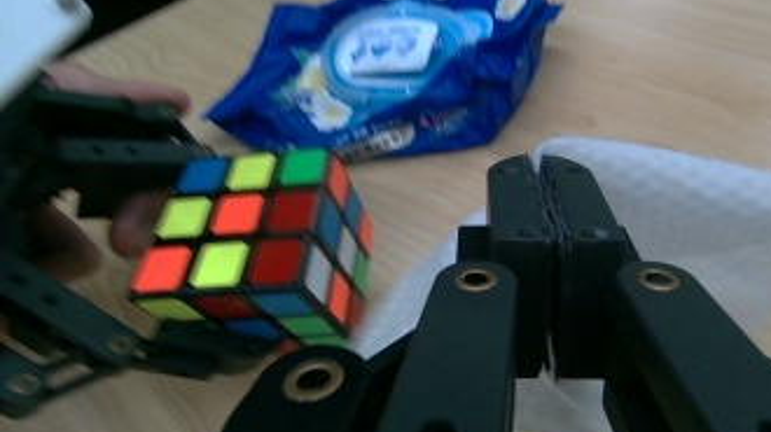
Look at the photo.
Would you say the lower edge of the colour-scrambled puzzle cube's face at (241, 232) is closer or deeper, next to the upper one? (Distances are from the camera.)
Closer
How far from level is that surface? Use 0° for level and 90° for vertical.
6 degrees
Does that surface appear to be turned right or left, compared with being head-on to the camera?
Left
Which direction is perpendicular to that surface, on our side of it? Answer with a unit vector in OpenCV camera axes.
(-0.24, -0.55, -0.80)
